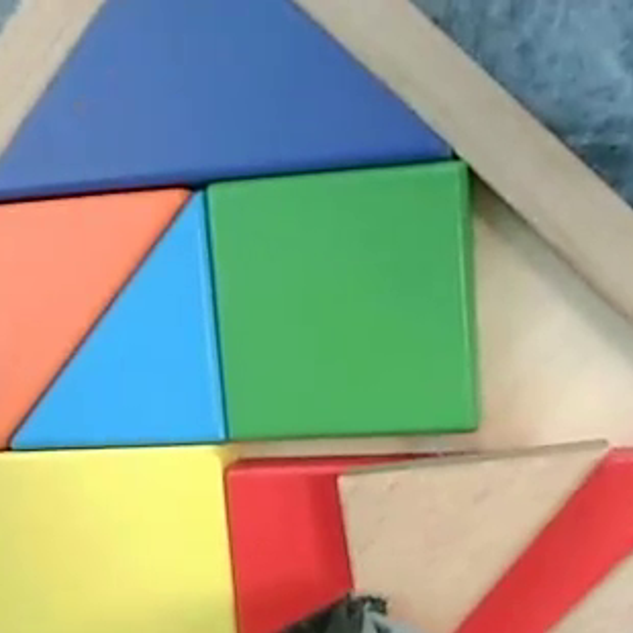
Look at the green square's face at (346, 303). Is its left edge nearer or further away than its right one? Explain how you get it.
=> Normal (right, down, forward): x=-0.25, y=0.01, z=-0.97
Result: further away
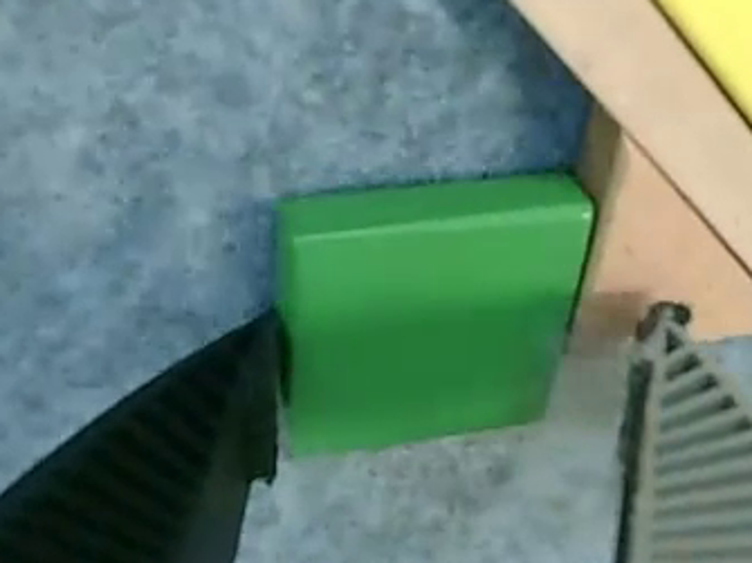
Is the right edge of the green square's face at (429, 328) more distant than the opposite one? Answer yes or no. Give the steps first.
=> Normal (right, down, forward): x=0.24, y=0.64, z=-0.73
Result: yes
